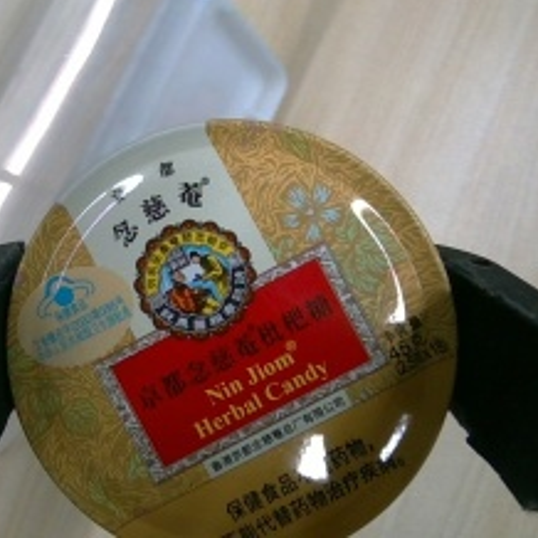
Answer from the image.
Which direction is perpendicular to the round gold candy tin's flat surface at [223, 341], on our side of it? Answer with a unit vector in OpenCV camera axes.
(0.15, 0.03, -0.99)

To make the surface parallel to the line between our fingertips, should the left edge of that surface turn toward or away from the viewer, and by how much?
turn it 1 degree toward the viewer

